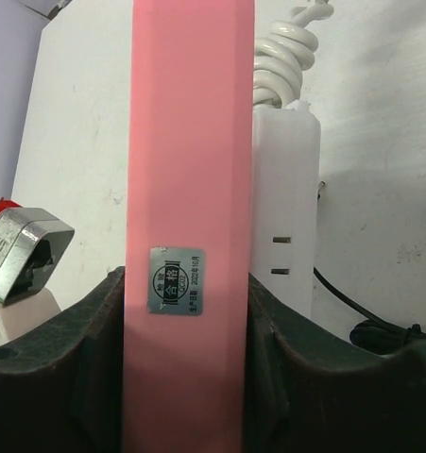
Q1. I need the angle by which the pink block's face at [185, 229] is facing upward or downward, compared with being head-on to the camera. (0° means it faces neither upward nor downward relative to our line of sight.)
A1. Down by 3°

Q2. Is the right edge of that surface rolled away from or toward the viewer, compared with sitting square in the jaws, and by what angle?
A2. Toward by 2°

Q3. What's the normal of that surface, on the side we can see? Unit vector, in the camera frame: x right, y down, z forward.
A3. [0.03, 0.04, -1.00]

